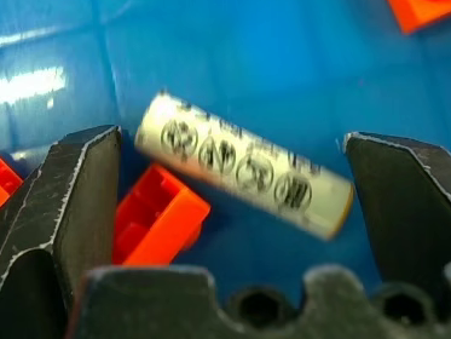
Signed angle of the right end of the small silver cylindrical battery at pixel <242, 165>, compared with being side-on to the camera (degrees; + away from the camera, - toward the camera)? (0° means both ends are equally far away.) 0
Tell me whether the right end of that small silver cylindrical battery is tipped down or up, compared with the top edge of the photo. down
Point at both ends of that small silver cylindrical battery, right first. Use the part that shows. <345, 216> and <144, 116>
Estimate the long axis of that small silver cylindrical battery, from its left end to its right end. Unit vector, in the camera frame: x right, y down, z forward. [0.89, 0.45, -0.02]
